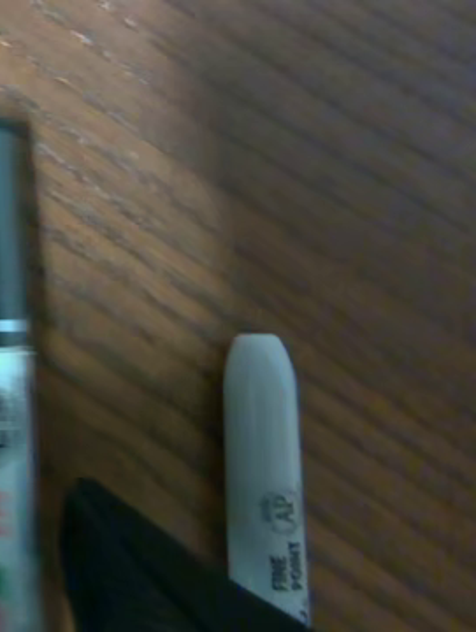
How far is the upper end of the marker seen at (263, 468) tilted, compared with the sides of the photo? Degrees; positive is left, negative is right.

3

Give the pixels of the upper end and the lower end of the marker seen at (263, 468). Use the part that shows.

(256, 334) and (270, 617)

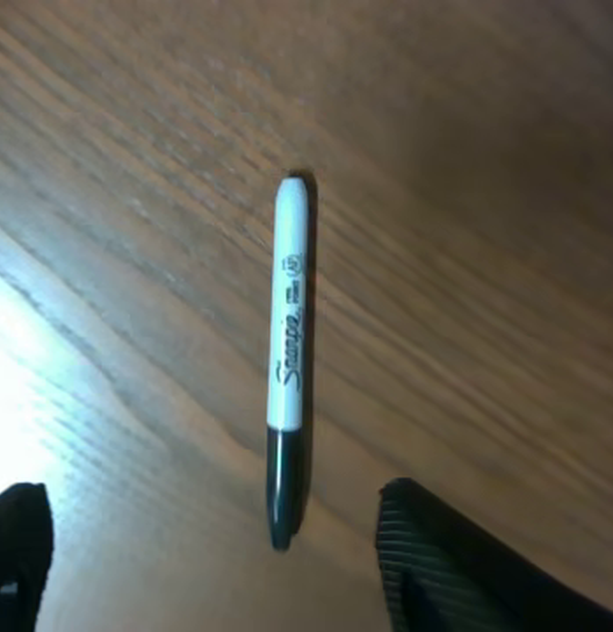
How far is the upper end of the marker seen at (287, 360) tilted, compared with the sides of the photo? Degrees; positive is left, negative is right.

-1

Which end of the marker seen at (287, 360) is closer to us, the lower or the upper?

upper

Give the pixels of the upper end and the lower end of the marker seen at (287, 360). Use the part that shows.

(290, 178) and (283, 550)

